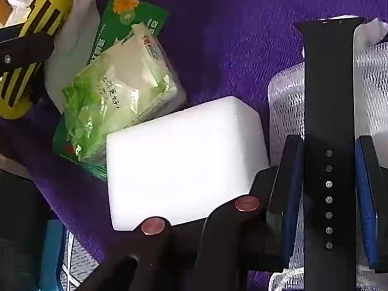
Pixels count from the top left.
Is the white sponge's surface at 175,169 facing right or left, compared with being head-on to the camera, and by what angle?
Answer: Left by 38°
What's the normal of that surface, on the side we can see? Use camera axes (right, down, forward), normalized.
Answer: x=-0.57, y=-0.16, z=-0.81
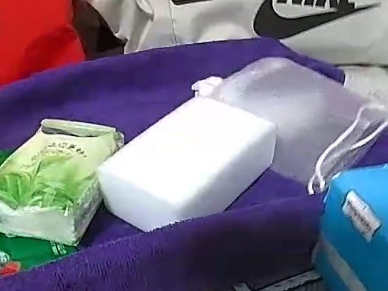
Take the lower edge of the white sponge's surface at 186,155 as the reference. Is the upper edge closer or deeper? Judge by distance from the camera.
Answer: Deeper
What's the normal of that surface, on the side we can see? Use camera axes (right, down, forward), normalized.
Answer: x=-0.01, y=-0.78, z=-0.62
